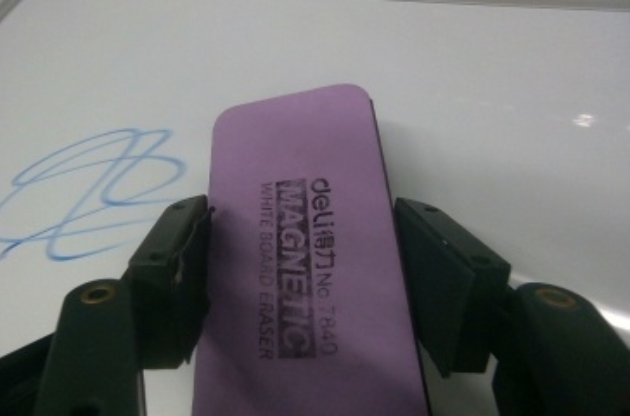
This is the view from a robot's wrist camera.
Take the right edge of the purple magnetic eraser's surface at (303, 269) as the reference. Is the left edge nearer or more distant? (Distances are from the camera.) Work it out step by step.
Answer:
Normal (right, down, forward): [-0.12, -0.41, -0.90]
Result: More distant
